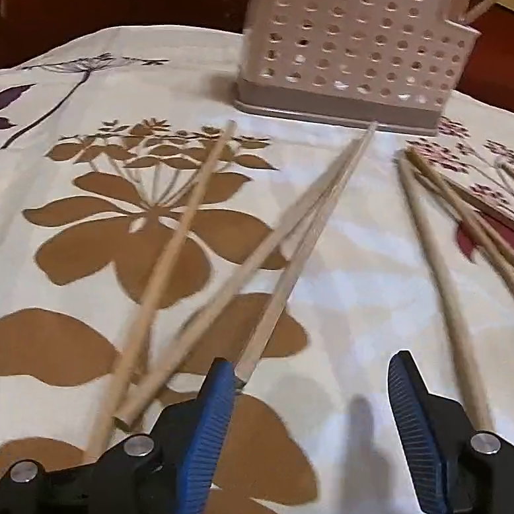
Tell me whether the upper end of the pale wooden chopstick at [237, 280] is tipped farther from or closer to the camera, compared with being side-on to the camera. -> Farther.
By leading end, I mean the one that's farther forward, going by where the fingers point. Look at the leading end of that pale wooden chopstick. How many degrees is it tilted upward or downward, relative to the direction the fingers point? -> 23 degrees up.
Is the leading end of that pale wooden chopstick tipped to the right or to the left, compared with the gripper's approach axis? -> Right.
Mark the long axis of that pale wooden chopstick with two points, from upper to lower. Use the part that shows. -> [360, 143] and [119, 422]
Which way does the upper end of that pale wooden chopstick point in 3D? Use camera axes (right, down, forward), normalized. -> [0.48, -0.55, 0.68]
